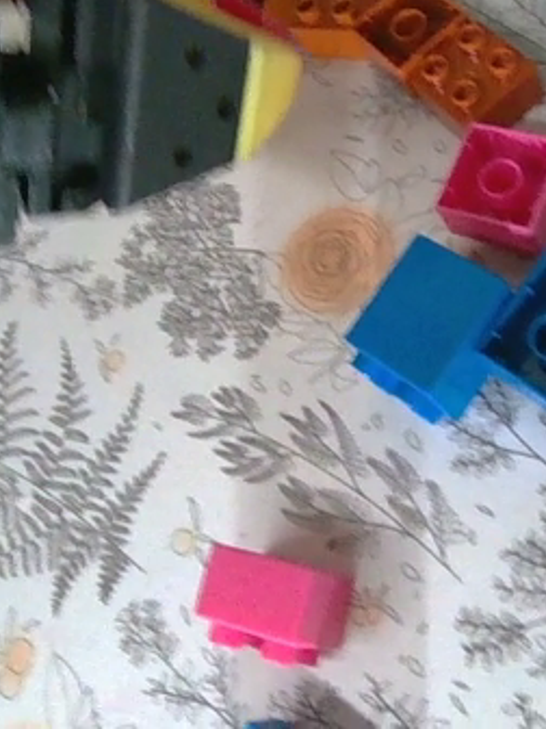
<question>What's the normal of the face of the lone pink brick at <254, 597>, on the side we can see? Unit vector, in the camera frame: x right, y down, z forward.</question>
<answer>(-0.42, -0.34, -0.84)</answer>
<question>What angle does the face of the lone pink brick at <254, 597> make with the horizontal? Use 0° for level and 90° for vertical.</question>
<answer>3°.</answer>
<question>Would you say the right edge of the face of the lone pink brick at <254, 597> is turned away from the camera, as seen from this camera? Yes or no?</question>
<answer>No.</answer>
